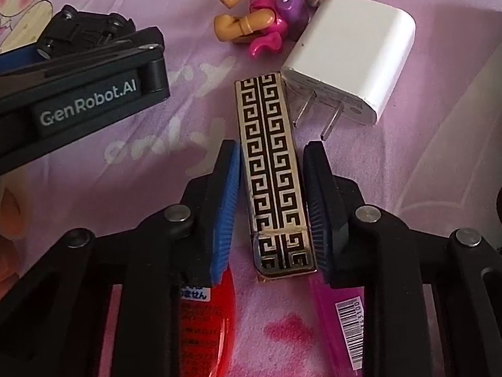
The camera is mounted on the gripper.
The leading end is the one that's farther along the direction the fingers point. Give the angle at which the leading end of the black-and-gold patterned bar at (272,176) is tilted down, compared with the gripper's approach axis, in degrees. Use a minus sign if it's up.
-39

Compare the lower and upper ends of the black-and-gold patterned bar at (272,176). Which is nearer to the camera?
The lower end.

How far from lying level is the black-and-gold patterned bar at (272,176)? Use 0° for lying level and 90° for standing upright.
0°.

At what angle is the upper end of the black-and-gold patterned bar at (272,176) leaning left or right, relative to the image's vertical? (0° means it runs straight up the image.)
Left by 9°.

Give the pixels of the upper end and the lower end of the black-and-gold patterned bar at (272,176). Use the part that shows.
(256,75) and (288,276)

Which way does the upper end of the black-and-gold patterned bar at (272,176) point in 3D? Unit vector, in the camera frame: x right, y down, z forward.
[-0.12, -0.96, 0.26]

